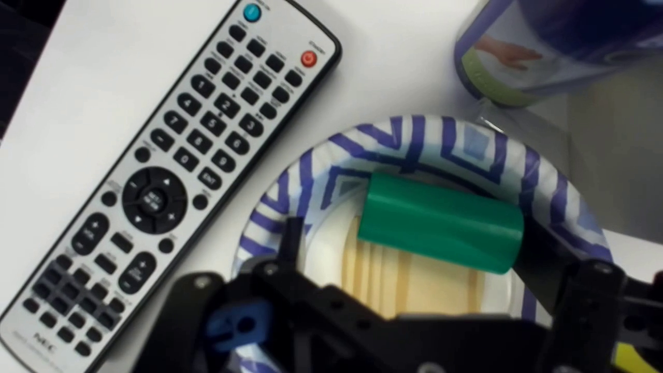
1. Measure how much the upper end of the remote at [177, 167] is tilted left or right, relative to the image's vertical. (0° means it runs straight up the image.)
Right by 37°
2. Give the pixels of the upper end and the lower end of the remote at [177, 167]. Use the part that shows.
[301, 4] and [24, 368]
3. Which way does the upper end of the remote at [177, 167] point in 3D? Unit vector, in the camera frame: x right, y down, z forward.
(0.62, -0.78, -0.06)
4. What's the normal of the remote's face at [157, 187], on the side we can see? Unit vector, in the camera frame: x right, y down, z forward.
(-0.06, 0.04, -1.00)
